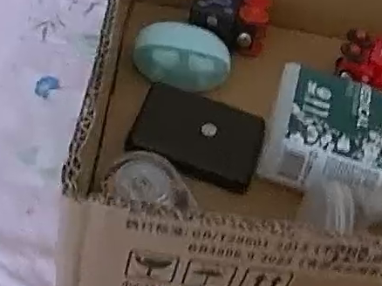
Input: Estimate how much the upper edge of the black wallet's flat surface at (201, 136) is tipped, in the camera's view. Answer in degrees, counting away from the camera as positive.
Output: 42
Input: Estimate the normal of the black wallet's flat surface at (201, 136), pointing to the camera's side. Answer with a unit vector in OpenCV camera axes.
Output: [0.19, -0.65, -0.74]
